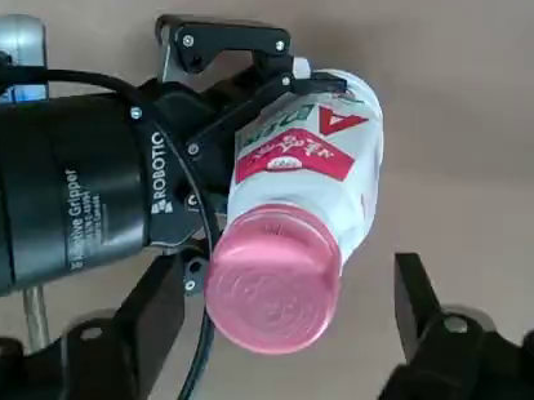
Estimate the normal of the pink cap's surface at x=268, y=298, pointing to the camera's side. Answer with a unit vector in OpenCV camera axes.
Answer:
x=-0.19, y=0.27, z=-0.95
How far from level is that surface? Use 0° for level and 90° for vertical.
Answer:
9°
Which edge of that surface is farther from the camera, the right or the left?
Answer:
left
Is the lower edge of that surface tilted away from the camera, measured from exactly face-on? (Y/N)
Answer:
Y
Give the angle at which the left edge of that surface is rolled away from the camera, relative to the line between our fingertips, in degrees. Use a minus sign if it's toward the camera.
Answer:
5
